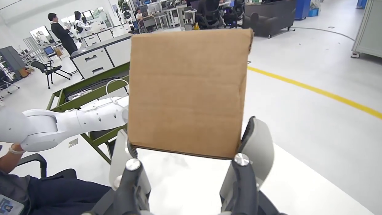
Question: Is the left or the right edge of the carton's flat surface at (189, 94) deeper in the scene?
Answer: Left.

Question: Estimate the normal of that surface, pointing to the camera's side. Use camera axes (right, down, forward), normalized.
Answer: [-0.17, -0.04, -0.98]

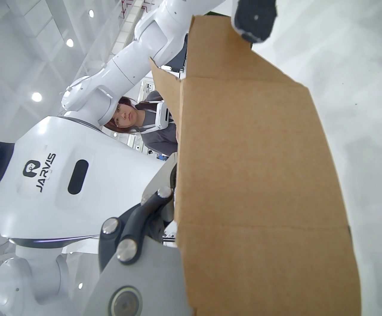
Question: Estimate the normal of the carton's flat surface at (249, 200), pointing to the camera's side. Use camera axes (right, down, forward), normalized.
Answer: [-0.01, -0.36, -0.93]

